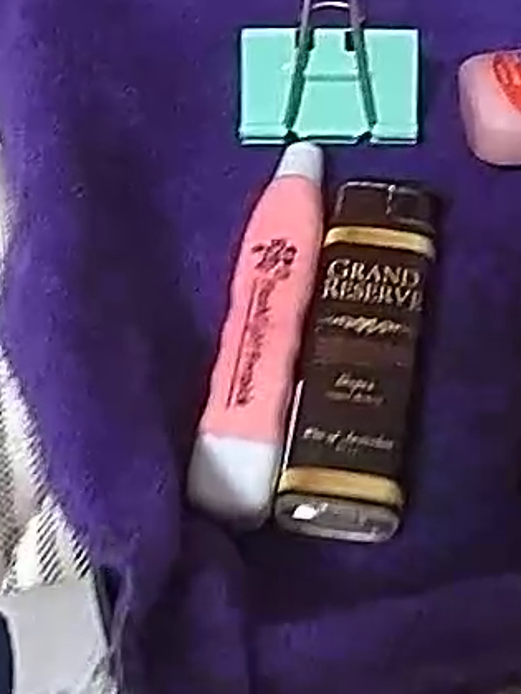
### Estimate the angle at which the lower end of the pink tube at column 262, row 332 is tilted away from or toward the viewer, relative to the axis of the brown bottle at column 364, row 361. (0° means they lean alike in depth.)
1 degree toward

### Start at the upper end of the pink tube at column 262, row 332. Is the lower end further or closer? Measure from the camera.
Closer

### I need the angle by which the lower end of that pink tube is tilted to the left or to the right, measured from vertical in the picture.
12 degrees left

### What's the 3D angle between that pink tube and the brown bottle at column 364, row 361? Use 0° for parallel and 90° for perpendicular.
2 degrees

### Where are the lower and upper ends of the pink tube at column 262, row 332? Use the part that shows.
column 224, row 522 and column 302, row 142

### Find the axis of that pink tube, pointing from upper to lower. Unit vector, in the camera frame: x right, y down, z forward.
[-0.17, 0.84, -0.52]

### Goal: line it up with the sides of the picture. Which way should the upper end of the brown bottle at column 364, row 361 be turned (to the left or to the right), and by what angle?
Turn it 10 degrees left

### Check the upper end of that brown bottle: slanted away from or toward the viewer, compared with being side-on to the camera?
Away

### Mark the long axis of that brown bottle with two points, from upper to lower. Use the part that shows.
column 394, row 181 and column 333, row 541

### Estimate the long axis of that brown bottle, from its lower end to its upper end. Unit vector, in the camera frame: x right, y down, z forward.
[0.20, -0.84, 0.50]

